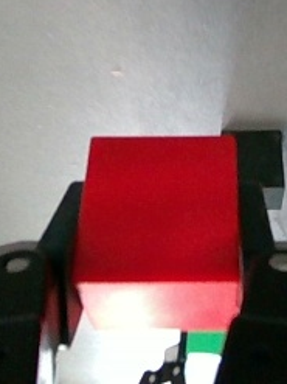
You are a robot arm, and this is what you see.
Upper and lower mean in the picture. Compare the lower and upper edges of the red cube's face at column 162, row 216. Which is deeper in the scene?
The upper edge.
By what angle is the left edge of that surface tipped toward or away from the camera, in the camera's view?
3° away from the camera.
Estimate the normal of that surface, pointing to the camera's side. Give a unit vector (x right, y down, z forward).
(-0.07, -0.46, -0.89)
